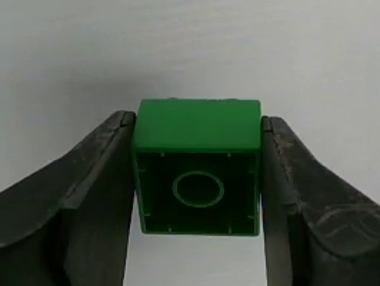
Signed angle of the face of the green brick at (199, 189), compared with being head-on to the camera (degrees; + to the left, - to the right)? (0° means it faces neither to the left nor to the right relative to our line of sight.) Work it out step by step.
Normal (right, down, forward): (-0.09, 0.65, -0.75)
Result: 6
